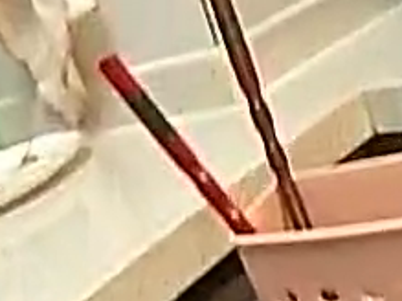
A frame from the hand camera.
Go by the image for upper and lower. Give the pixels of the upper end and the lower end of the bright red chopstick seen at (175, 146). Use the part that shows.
(102, 55) and (250, 235)

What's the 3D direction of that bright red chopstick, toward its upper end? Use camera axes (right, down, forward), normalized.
[-0.64, -0.76, -0.11]

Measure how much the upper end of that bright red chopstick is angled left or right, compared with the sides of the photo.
Left by 39°.

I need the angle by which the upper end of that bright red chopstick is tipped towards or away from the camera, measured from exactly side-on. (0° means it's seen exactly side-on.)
Towards by 6°.

